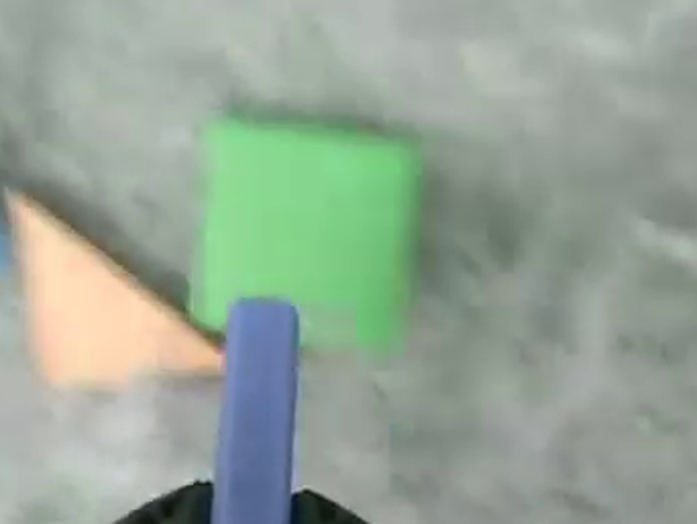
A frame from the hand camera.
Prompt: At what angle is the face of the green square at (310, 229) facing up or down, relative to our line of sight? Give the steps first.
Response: Normal (right, down, forward): x=0.02, y=0.23, z=-0.97
Result: 11° down.

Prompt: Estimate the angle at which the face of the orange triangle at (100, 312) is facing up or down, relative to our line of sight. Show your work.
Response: Normal (right, down, forward): x=0.05, y=0.27, z=-0.96
Result: 20° down.

